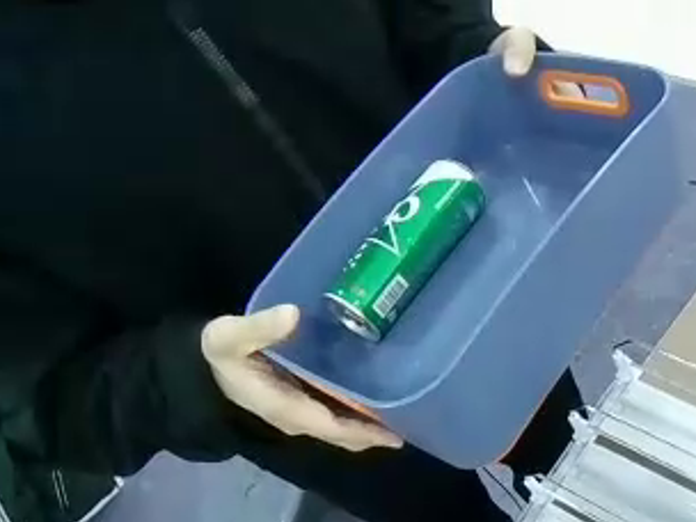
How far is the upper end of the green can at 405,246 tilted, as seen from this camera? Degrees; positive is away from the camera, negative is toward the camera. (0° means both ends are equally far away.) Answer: 18
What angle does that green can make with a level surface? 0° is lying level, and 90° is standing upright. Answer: 0 deg
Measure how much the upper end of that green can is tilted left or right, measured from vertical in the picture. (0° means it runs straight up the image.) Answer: 40 deg right
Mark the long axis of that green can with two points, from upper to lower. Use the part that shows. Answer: 471,170 and 343,325
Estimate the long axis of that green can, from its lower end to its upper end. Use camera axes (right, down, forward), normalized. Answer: [0.62, -0.75, 0.25]
